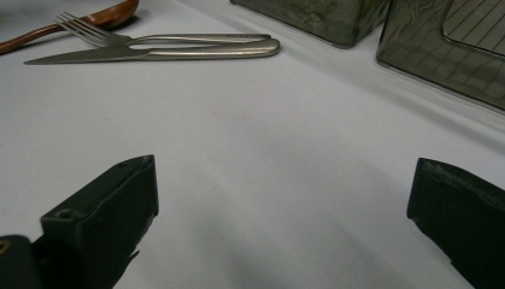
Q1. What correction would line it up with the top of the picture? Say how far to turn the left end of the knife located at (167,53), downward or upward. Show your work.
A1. Ends: left (24,58); right (279,50)
Result: turn it 2° up

